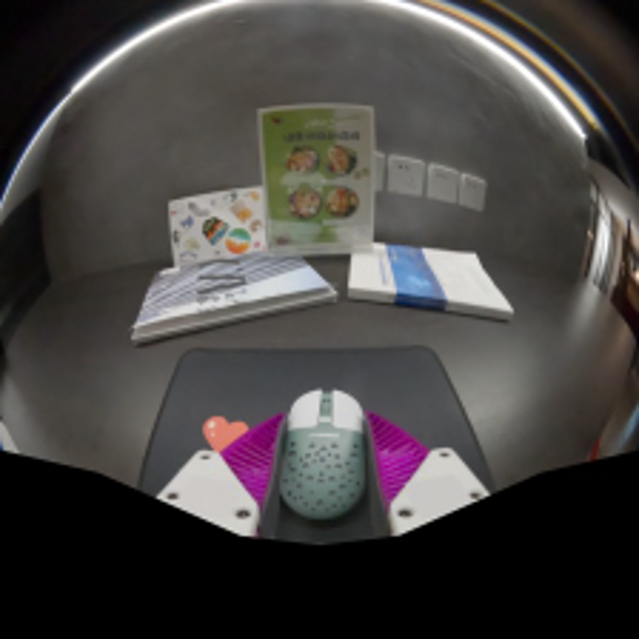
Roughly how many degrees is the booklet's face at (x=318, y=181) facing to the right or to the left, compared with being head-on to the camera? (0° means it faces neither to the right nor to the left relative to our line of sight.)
4 degrees to the right
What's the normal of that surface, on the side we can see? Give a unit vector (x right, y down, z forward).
[0.08, 0.57, -0.82]
